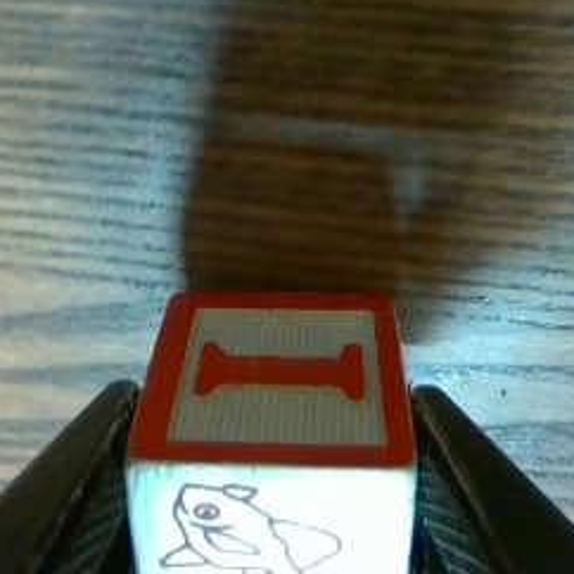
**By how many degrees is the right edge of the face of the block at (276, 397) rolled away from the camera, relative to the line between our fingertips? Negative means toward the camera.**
-1

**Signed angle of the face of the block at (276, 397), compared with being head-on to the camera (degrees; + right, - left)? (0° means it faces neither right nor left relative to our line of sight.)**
0

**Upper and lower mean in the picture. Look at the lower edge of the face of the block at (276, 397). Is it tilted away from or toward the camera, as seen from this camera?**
Toward.

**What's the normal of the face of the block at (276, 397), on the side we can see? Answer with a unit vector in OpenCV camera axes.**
(0.00, -0.76, -0.65)

